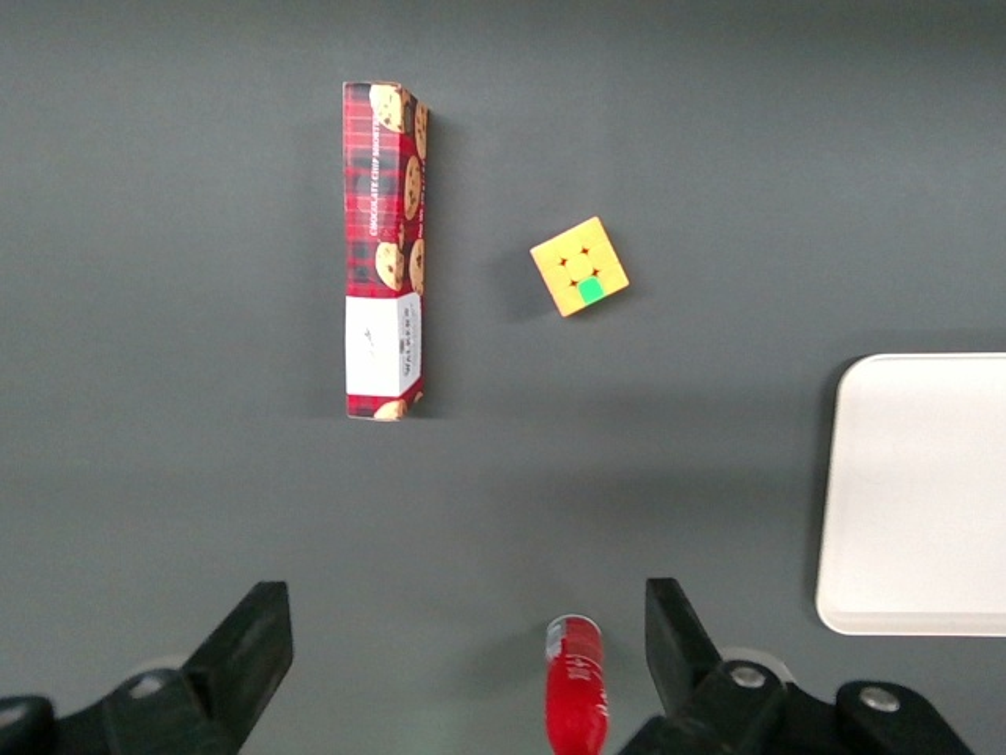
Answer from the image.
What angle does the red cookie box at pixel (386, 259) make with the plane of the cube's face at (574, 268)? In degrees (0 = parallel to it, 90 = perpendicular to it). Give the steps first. Ends: lower (381, 419); upper (392, 83)
Axis, upper to lower (right, down, forward): x=-0.07, y=0.98, z=0.18
Other normal: x=-0.15, y=0.20, z=-0.97
Result: 2 degrees
